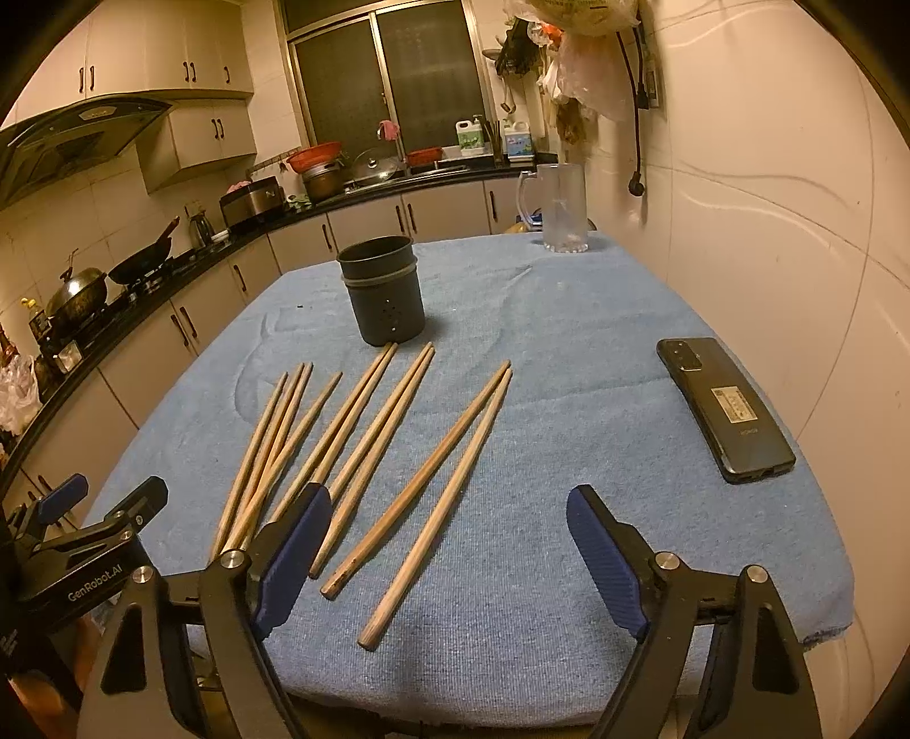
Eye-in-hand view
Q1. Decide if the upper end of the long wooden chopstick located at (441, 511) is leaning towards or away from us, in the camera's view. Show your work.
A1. Ends: upper (512, 369); lower (364, 647)
Axis, lower to upper (right, down, forward): x=0.39, y=-0.55, z=0.74
Result: Away from us.

